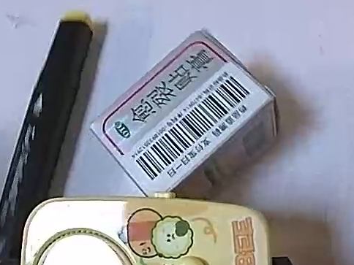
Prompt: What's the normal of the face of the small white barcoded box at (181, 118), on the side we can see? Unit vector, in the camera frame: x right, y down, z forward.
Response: (-0.16, -0.45, -0.88)

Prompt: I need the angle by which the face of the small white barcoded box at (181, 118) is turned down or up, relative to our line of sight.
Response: up by 29 degrees

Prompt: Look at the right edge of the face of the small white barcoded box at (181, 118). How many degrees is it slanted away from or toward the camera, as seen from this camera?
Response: toward by 10 degrees

